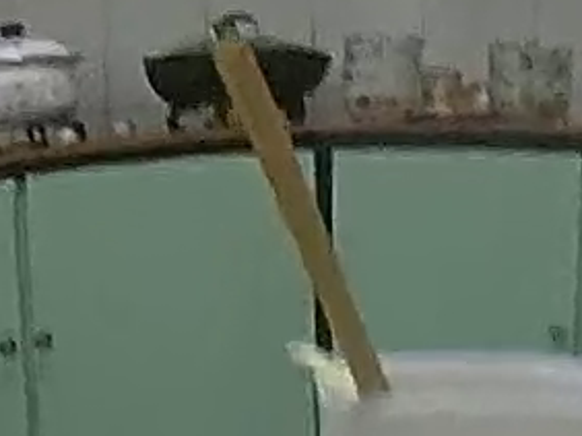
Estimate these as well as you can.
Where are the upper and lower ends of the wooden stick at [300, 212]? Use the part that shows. [223, 32] and [375, 396]
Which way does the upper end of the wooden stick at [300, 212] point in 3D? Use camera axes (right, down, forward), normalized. x=-0.35, y=-0.87, z=-0.36
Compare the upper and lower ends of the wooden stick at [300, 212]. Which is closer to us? The upper end.
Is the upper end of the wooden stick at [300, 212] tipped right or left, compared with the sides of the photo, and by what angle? 23 degrees left.
